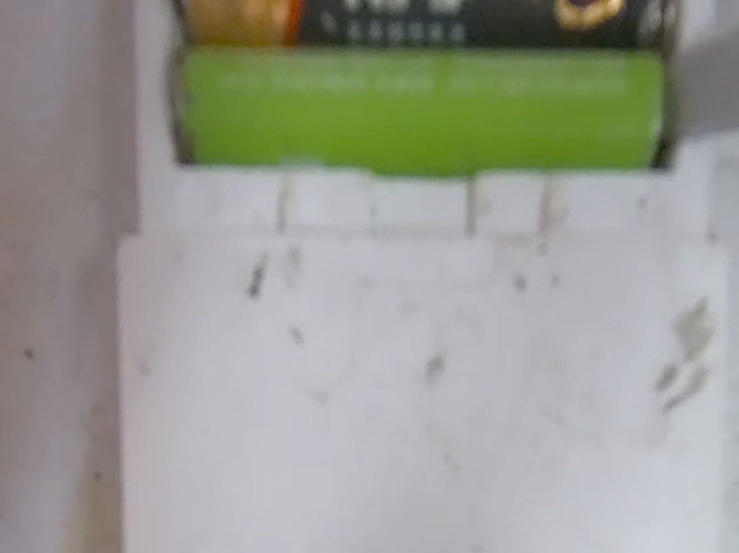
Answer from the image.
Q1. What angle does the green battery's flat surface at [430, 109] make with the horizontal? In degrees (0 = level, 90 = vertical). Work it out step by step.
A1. Normal (right, down, forward): x=-0.06, y=-0.34, z=-0.94
Up: x=-0.07, y=-0.34, z=-0.94
Result: 1°.

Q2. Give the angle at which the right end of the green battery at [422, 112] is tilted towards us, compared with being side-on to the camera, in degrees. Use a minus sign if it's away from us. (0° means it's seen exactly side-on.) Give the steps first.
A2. Ends: right [665, 110]; left [180, 114]
Axis, left to right (right, down, forward): x=1.00, y=-0.02, z=-0.05
Result: 0

